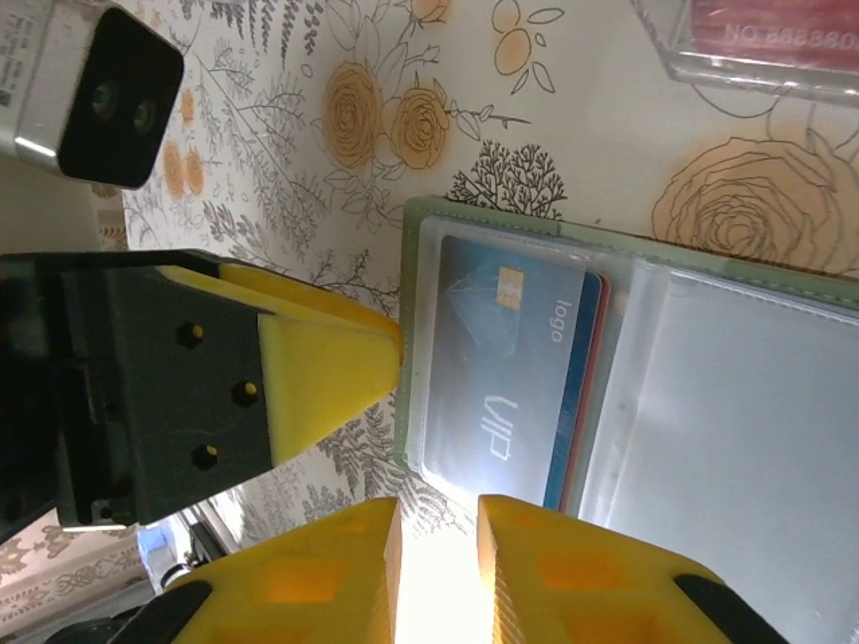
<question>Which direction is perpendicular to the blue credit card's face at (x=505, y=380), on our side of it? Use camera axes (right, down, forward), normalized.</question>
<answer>x=-0.72, y=0.20, z=-0.66</answer>
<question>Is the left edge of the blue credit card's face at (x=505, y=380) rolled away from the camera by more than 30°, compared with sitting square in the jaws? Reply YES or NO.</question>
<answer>YES</answer>
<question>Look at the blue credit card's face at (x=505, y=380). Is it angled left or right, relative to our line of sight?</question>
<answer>Left.</answer>
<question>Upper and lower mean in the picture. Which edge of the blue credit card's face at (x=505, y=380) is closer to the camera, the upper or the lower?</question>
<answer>Upper.</answer>
